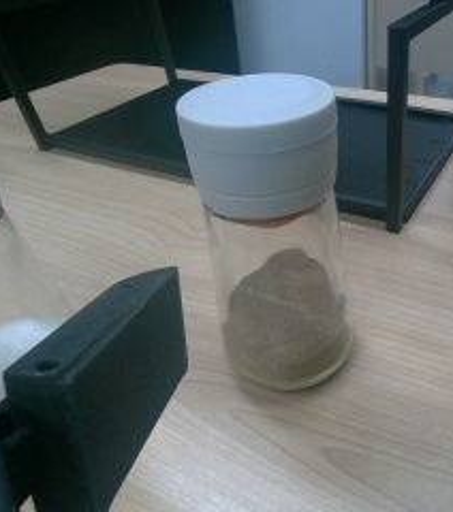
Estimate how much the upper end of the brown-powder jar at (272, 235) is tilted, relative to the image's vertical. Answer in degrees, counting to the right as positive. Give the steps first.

Ends: upper (250, 75); lower (293, 389)
Result: -8

